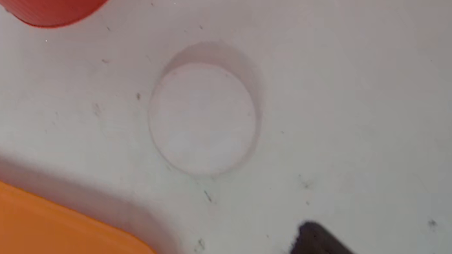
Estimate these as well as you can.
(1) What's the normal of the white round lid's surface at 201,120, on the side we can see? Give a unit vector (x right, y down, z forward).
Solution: (-0.08, -0.16, -0.98)
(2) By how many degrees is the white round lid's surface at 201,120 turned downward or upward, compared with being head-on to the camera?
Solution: 10° up
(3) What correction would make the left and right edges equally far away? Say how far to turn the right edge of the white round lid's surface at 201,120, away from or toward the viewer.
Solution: turn it 7° away from the viewer
